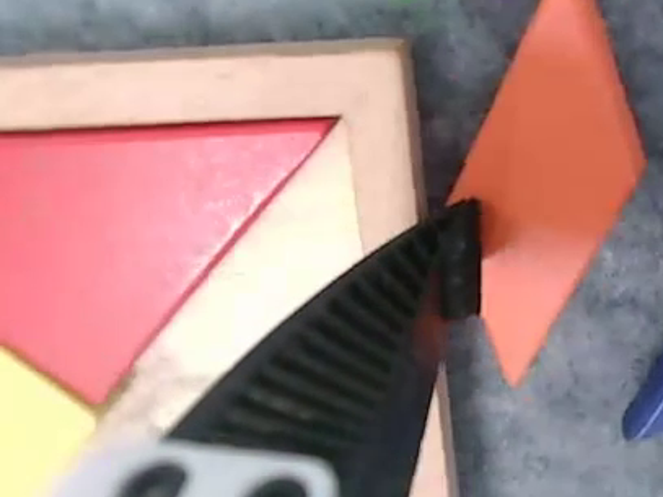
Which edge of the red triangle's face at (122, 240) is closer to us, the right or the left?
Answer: Right
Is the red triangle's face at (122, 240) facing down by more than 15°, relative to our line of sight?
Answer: Yes
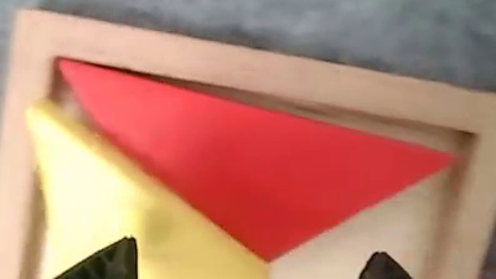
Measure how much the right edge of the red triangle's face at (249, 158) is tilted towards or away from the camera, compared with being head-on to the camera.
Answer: 4° away
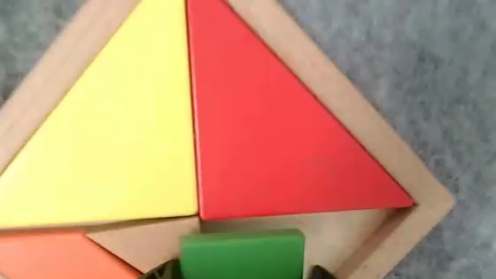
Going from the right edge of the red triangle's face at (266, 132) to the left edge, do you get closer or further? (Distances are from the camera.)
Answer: Closer
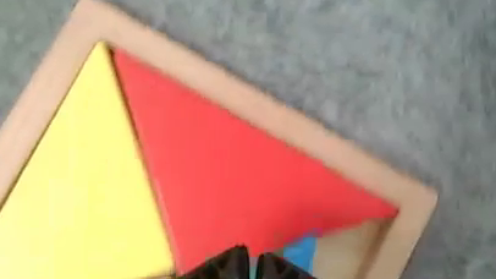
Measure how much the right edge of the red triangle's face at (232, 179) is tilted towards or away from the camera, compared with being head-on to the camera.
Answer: 3° away
